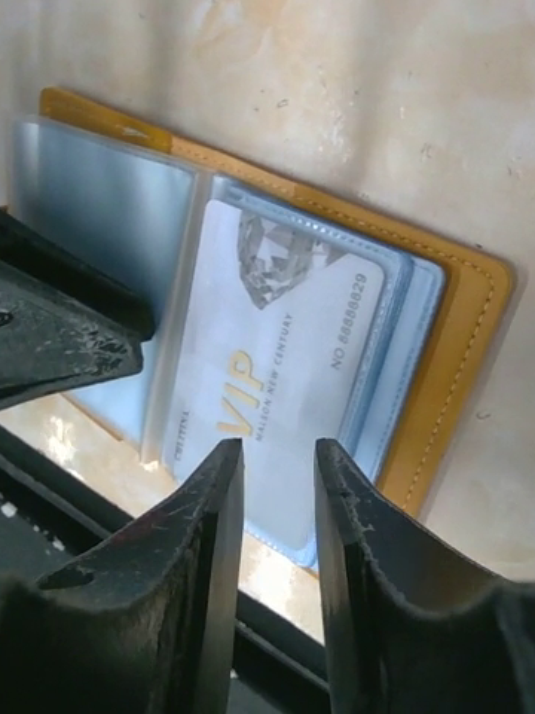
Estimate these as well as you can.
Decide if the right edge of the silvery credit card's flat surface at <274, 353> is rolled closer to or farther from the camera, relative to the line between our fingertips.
closer to the camera

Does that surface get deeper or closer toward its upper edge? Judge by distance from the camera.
closer

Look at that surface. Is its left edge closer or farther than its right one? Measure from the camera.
farther

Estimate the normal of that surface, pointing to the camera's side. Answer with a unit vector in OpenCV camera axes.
(-0.57, 0.16, -0.81)

